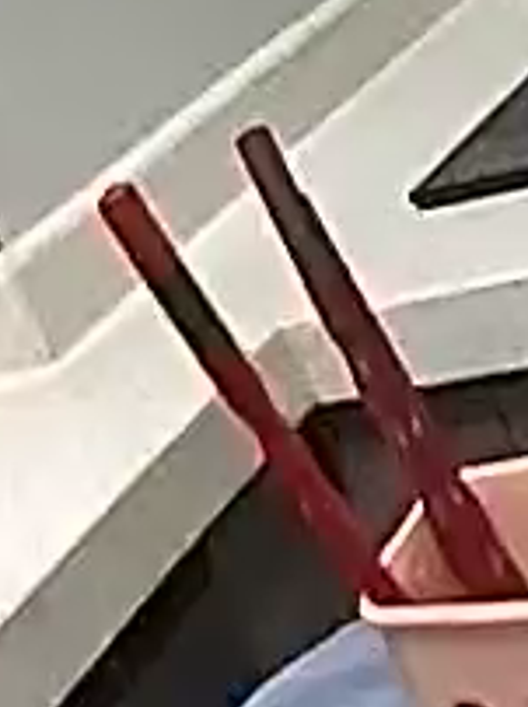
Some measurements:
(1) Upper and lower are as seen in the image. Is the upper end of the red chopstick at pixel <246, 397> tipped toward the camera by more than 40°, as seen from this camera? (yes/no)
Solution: no
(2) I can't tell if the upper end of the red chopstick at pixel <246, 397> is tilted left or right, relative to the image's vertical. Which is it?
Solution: left
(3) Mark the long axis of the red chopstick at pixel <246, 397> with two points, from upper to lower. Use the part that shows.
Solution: <108, 184> and <390, 607>
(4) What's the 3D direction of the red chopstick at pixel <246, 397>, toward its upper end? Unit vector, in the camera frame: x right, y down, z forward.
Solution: x=-0.53, y=-0.79, z=-0.32
